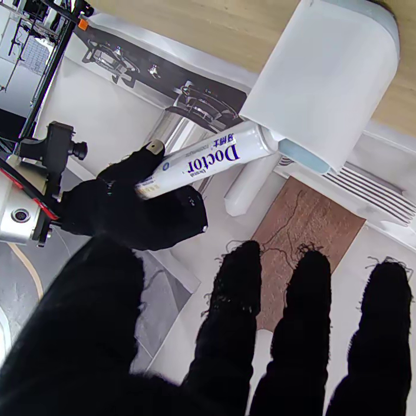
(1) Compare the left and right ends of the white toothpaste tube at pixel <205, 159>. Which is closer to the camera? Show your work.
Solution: Ends: right <272, 129>; left <136, 190>
Axis, left to right (right, down, forward): [0.77, -0.29, -0.57]
Result: right
